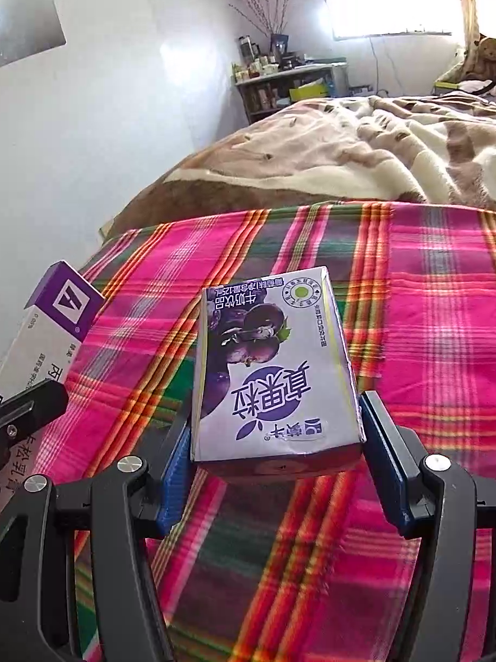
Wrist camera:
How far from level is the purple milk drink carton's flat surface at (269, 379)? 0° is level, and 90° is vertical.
11 degrees
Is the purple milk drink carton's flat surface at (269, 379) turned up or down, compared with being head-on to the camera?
up
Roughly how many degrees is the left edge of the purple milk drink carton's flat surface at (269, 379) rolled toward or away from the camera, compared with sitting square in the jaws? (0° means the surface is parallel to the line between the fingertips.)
away from the camera by 10 degrees
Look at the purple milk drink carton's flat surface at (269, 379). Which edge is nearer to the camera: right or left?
the right edge
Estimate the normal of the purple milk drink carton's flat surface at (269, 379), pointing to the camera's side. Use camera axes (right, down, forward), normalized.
x=-0.23, y=-0.56, z=-0.79
